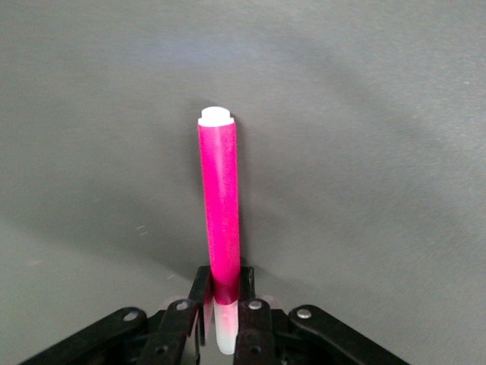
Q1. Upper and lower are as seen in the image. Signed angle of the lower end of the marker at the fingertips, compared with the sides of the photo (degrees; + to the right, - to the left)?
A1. 3

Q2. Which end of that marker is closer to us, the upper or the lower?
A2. the upper end

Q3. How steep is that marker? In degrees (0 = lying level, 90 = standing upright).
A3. 2 degrees

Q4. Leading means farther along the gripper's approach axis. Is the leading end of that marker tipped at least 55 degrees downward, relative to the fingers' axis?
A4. yes

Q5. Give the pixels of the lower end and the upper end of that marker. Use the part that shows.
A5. (228, 354) and (217, 106)

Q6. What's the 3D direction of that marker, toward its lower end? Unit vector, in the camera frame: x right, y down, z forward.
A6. x=0.01, y=0.92, z=0.39

